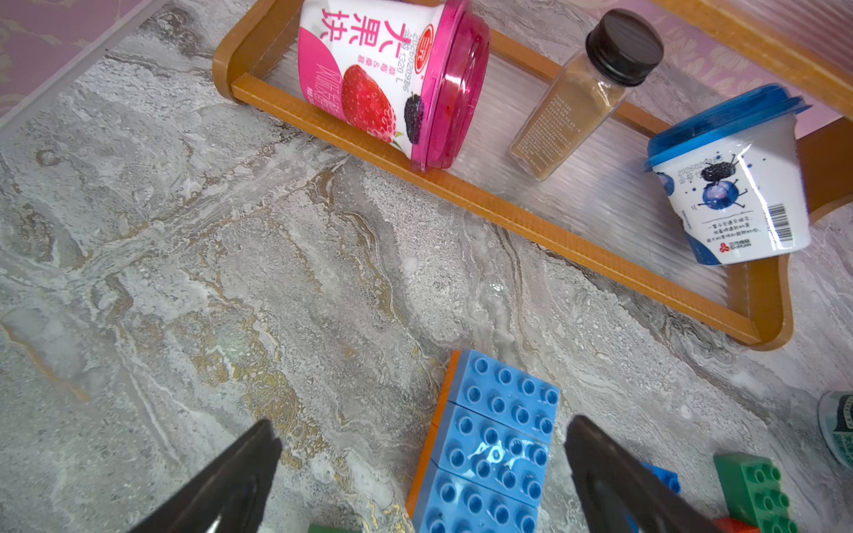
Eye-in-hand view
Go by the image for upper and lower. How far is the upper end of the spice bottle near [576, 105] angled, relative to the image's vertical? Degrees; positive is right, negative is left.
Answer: 40
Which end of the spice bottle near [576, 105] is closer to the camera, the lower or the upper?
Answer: upper
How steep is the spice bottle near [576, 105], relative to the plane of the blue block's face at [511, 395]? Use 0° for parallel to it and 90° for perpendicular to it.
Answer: 86 degrees
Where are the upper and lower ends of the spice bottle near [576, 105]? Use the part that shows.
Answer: [647, 21] and [523, 168]
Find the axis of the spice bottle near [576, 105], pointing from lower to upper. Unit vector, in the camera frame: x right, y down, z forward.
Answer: x=0.26, y=-0.35, z=-0.90
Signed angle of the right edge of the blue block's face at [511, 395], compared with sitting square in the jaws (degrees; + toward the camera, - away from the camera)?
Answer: -12
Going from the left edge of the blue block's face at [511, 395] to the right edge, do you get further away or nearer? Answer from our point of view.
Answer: further away
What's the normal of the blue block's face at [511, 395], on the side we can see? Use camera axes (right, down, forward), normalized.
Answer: x=0.22, y=-0.31, z=-0.92
